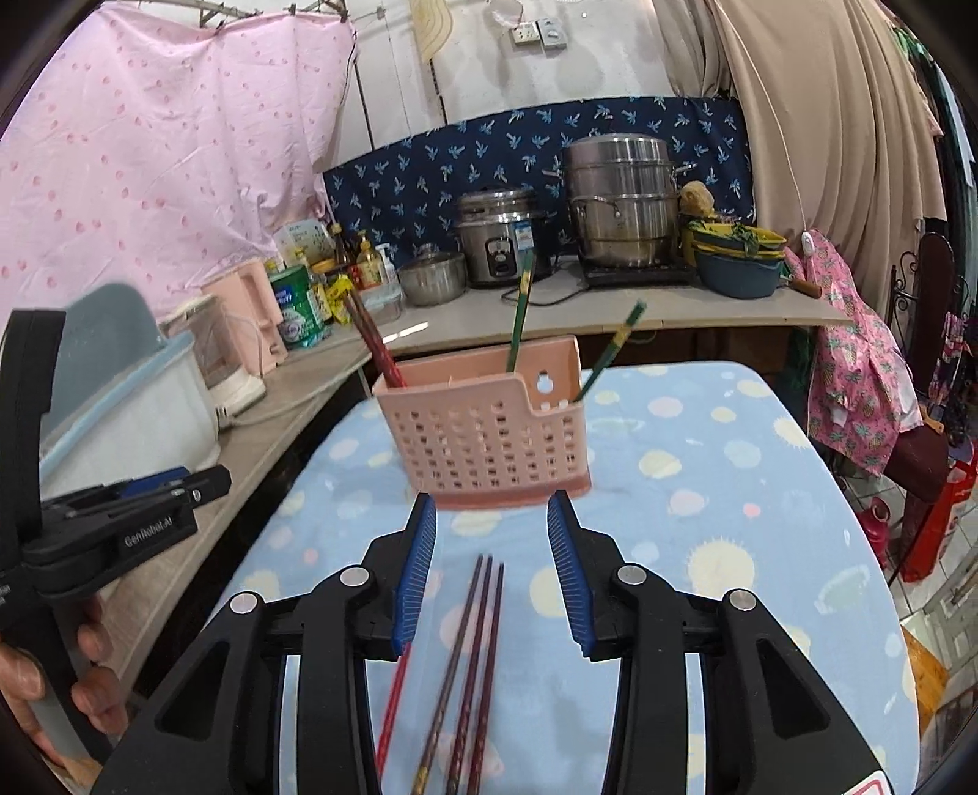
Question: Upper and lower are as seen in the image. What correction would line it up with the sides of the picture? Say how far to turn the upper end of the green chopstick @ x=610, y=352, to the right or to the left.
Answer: turn it 34° left

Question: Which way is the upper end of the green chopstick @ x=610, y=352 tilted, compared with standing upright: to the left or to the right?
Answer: right

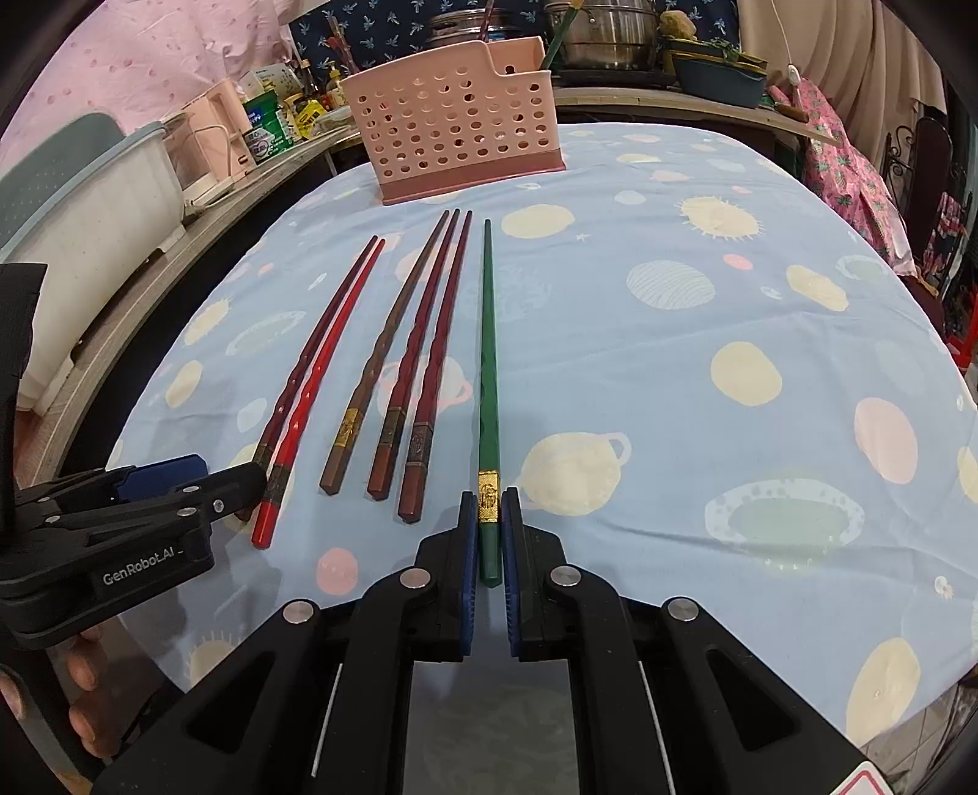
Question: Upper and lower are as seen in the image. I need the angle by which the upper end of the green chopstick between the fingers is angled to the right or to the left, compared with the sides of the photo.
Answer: 0°

